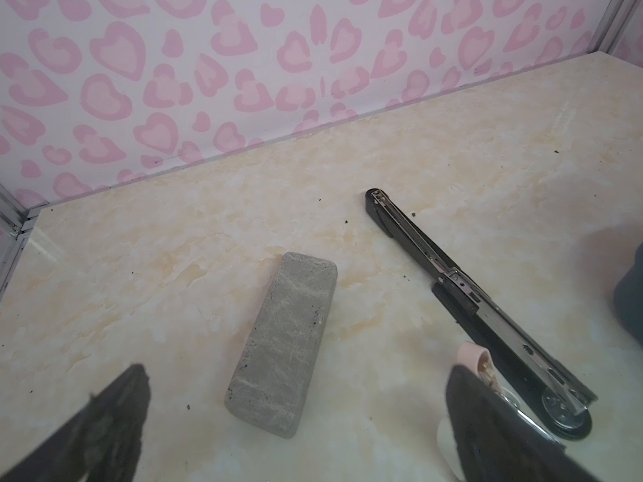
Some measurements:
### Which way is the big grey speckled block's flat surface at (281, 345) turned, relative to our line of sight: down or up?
Up.

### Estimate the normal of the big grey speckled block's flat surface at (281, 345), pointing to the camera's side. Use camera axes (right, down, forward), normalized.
[-0.05, -0.60, -0.80]

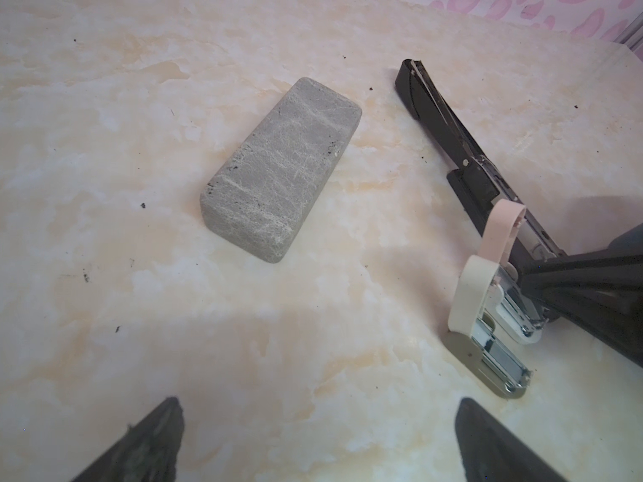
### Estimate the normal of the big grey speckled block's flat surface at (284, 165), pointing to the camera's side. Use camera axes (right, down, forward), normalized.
[0.23, -0.48, -0.85]

